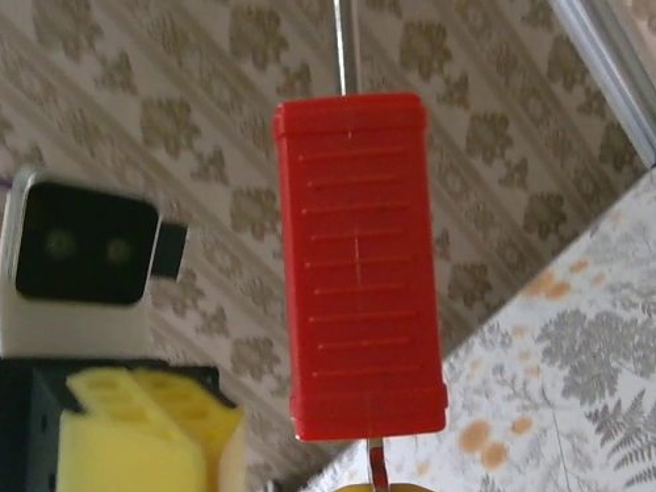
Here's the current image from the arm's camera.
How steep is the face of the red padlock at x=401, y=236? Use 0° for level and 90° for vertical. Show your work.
Normal (right, down, forward): x=0.01, y=-0.18, z=-0.98
Up: x=-0.68, y=-0.70, z=-0.23
Result: 70 degrees
